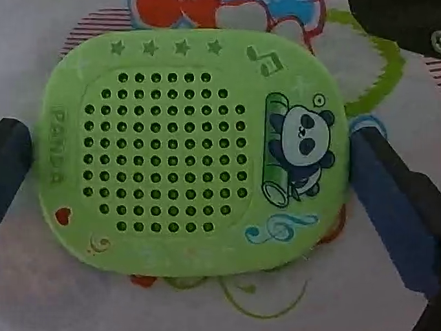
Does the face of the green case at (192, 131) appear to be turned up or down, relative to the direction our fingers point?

Up

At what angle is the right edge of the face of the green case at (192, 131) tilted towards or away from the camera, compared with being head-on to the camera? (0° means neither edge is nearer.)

0 degrees

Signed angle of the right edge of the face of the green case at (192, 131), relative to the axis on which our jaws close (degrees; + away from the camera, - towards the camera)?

-1

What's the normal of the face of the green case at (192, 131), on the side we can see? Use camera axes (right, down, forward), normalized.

x=0.07, y=0.01, z=-1.00

